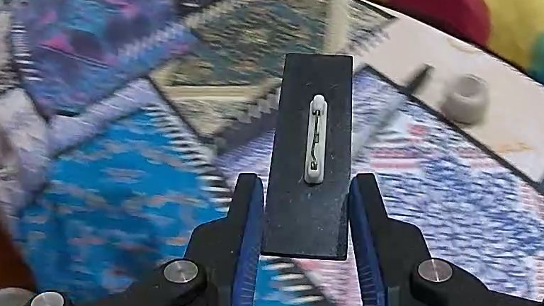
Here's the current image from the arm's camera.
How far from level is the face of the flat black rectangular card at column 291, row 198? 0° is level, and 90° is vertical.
16 degrees
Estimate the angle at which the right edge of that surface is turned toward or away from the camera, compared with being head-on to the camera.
toward the camera by 2 degrees
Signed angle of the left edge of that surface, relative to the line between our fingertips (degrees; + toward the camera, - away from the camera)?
-1
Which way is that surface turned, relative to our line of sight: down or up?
up
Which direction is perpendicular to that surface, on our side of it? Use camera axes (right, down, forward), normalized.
[-0.07, -0.38, -0.92]
